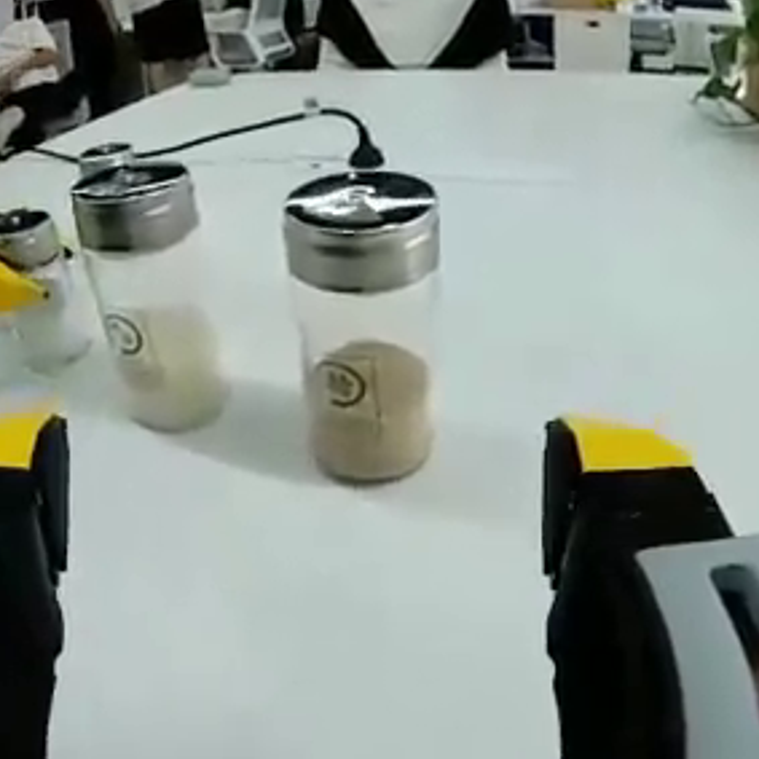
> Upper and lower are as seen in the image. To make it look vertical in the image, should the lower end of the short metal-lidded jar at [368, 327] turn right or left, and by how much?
Turn it 2 deg left.
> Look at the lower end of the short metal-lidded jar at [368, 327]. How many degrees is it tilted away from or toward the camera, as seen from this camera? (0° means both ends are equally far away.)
36 deg away.
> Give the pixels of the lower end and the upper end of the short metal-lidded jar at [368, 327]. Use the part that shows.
[373, 481] and [360, 172]
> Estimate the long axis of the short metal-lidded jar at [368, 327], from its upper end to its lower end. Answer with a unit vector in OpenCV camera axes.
(0.03, 0.78, 0.62)
